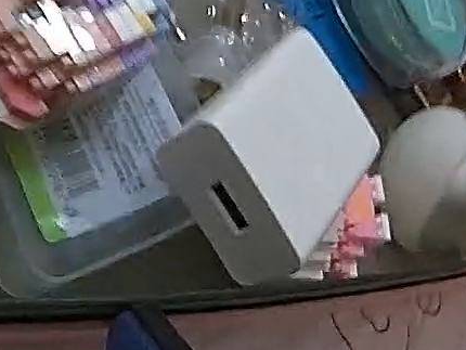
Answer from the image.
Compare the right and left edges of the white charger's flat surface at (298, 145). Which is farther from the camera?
right
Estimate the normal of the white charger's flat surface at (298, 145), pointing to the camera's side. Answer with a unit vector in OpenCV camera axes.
[0.64, -0.30, -0.71]
